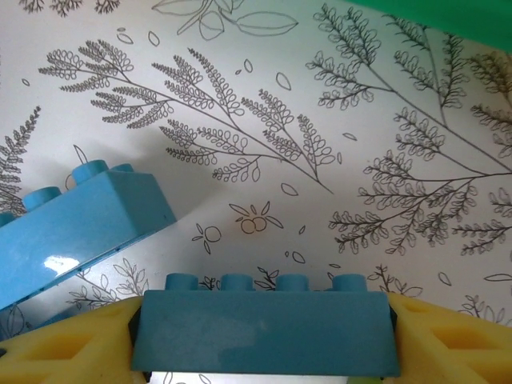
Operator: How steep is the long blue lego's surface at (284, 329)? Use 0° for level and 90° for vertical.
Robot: 21°.
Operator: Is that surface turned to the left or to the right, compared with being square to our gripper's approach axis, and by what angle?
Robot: Left by 1°.
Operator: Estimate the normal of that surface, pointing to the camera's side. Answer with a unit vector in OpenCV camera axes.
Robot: x=-0.03, y=-0.32, z=-0.95
